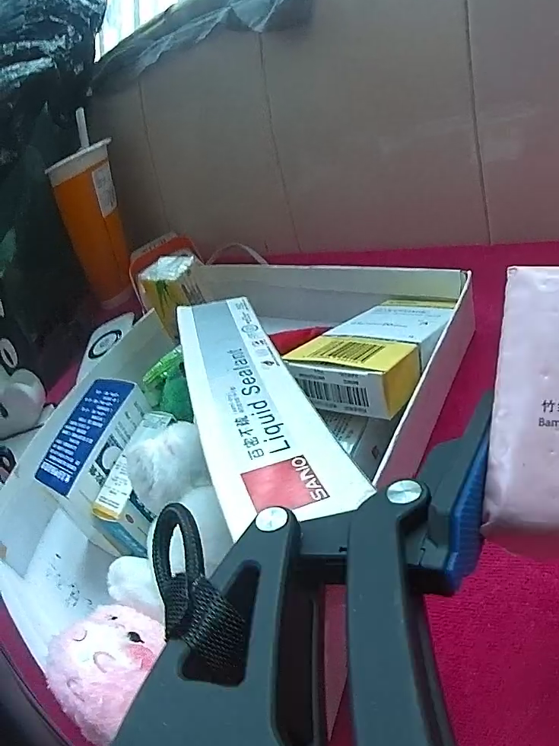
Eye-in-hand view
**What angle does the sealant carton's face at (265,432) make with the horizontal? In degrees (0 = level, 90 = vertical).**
16°

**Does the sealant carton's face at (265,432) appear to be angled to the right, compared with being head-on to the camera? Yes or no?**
no

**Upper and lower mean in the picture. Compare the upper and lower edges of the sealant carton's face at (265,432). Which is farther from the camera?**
upper

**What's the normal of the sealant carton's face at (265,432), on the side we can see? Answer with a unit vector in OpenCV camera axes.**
x=-0.14, y=-0.87, z=-0.47

